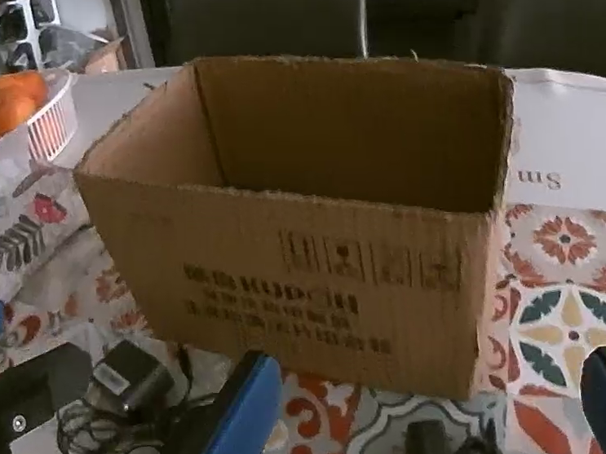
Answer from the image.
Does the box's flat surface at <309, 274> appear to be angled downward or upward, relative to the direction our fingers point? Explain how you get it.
Normal (right, down, forward): (-0.36, 0.67, -0.65)
Fingers: (0.24, -0.26, 0.94)
Result: Down.
